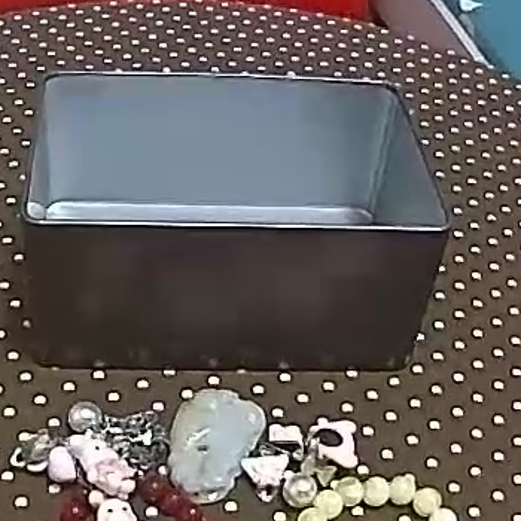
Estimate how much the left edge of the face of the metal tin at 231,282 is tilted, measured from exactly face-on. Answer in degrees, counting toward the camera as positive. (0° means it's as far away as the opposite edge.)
6

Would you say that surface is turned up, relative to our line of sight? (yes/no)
No.

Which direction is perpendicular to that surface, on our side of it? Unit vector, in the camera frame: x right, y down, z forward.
(0.10, 0.67, -0.74)

